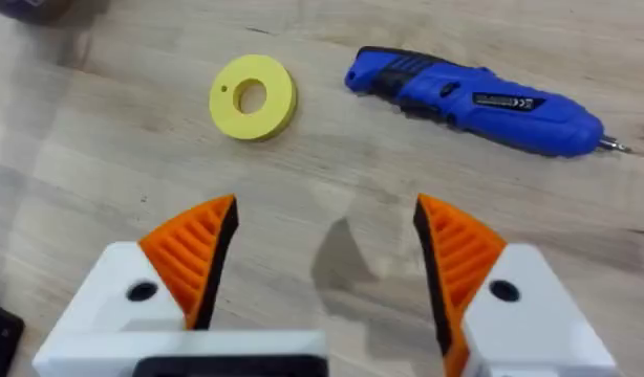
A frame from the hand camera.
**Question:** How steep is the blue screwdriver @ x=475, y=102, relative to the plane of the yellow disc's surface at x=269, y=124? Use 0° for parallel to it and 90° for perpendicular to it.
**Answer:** 2 deg

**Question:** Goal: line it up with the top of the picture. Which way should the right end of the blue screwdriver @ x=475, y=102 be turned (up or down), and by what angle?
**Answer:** Turn it 18 deg up

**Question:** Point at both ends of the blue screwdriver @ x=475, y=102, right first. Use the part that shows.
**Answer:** x=630, y=152 and x=350, y=62

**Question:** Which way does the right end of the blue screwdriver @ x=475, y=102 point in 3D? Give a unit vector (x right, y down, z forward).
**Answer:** [0.87, 0.39, -0.29]

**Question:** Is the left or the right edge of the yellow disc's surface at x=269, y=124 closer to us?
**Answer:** Right

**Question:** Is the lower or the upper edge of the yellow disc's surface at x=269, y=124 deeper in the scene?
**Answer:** Upper

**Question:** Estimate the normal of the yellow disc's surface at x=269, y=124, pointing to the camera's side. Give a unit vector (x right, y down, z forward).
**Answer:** [-0.22, -0.12, -0.97]

